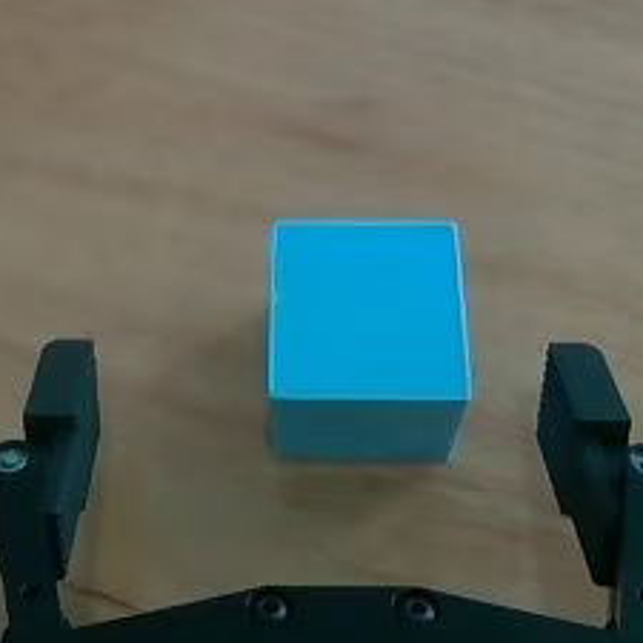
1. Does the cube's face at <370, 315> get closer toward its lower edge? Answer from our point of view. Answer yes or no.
Yes
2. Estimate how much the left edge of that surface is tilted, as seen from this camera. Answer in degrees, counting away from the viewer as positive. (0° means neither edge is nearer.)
-3
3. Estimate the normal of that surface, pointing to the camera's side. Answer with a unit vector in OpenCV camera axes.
[0.01, -0.40, -0.92]
